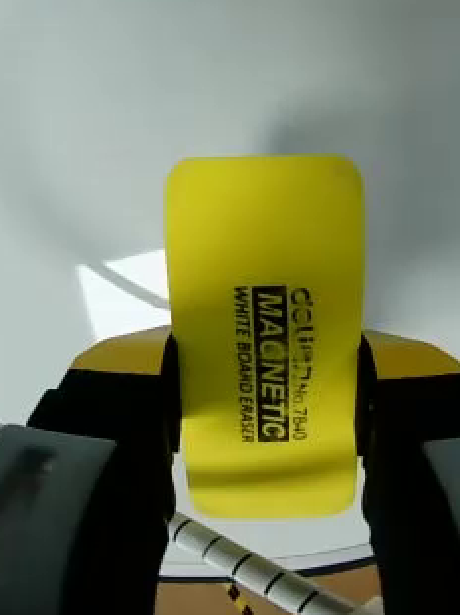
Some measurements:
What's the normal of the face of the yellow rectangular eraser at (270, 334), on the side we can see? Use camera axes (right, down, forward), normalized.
[-0.07, 0.24, -0.97]
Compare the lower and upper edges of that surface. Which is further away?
lower
